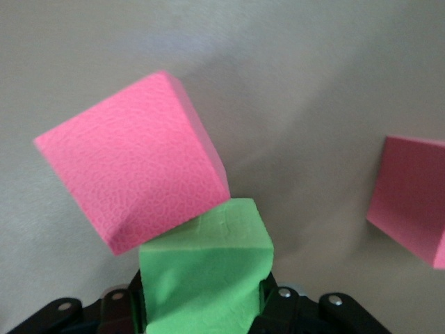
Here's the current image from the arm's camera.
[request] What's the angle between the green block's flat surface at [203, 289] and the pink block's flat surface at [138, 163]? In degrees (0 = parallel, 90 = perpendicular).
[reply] 2°
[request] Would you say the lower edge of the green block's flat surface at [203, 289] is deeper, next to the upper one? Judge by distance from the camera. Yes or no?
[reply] yes
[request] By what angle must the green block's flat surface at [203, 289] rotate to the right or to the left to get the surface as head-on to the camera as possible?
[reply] turn it 1° to the left
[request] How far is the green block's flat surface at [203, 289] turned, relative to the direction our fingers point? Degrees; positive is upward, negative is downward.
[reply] -6
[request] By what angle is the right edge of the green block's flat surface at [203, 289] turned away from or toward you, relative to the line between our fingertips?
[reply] 4° away from me
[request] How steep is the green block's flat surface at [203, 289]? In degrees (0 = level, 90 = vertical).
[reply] 2°
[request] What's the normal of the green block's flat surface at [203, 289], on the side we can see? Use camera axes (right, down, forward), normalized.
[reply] x=0.07, y=0.21, z=-0.98
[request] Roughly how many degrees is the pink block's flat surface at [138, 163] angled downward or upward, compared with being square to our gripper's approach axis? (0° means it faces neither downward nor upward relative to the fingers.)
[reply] 8° downward
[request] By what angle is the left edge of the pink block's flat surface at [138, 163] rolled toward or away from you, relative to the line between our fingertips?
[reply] 5° toward me
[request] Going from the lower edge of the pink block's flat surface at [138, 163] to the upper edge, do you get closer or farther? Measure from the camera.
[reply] closer
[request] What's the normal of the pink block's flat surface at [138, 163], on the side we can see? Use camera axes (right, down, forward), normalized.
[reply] x=0.09, y=0.25, z=-0.97
